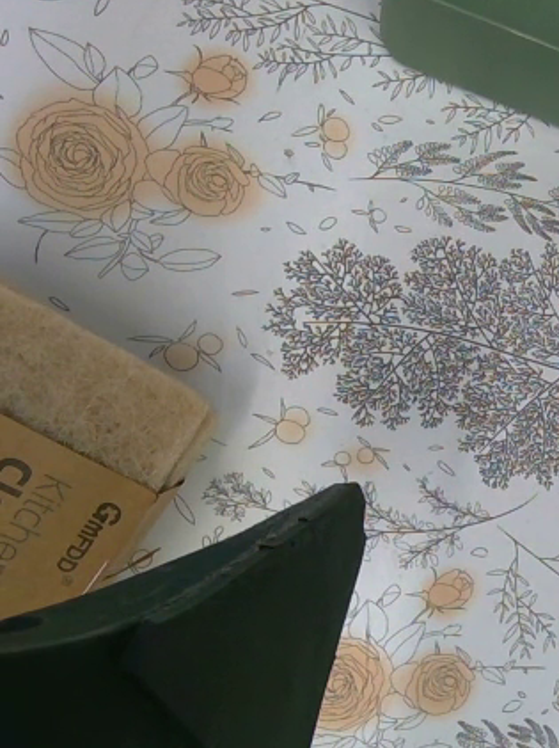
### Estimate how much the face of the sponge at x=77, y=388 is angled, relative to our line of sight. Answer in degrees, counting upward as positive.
0

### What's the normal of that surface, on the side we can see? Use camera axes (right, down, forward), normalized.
x=-0.06, y=-0.02, z=-1.00

